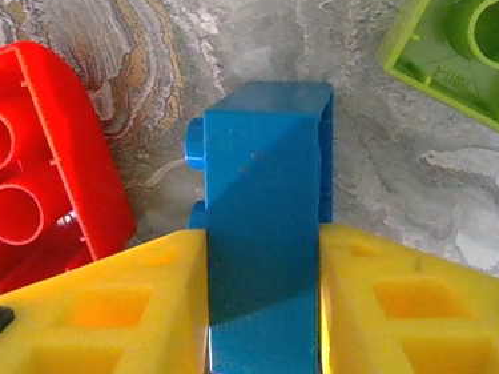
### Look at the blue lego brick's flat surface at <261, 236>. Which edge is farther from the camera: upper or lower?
The lower edge

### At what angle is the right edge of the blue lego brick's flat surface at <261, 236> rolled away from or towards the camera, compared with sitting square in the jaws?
Towards the camera by 8°

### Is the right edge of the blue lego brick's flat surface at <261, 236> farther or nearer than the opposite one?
Nearer

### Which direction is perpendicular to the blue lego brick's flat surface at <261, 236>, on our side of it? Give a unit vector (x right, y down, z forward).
(-0.16, 0.36, -0.92)

